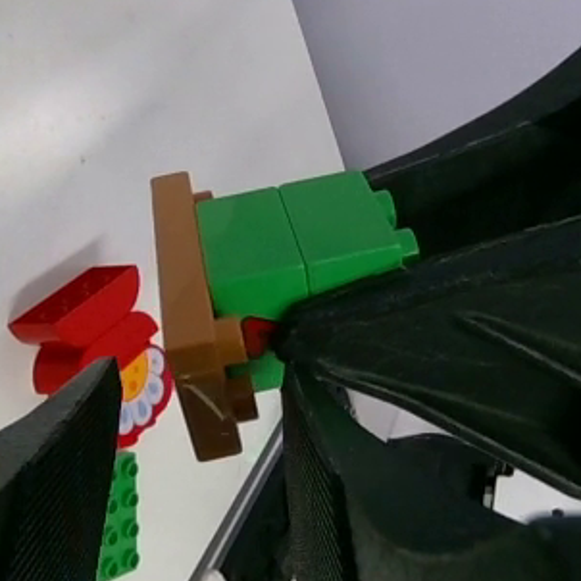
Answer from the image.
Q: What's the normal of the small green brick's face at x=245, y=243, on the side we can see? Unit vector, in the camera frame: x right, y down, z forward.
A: [-0.09, -0.77, -0.63]
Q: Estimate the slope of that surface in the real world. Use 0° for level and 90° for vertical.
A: 75°
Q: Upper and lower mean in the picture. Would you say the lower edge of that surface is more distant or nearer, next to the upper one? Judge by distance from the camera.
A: Nearer
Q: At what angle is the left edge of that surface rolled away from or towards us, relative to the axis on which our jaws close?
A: 8° away from us
